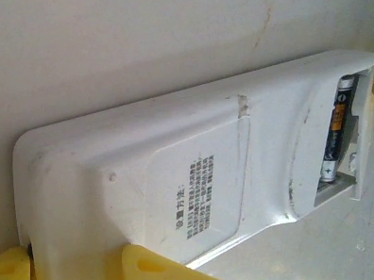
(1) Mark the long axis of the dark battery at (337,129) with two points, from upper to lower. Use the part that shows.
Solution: (348,75) and (326,182)
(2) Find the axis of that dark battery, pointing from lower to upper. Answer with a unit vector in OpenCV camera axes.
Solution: (0.11, -0.97, -0.22)
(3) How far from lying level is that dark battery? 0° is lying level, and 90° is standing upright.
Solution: 4°
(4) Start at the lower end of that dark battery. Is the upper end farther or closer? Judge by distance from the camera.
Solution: Closer
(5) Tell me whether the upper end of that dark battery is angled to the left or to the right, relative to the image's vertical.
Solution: To the right
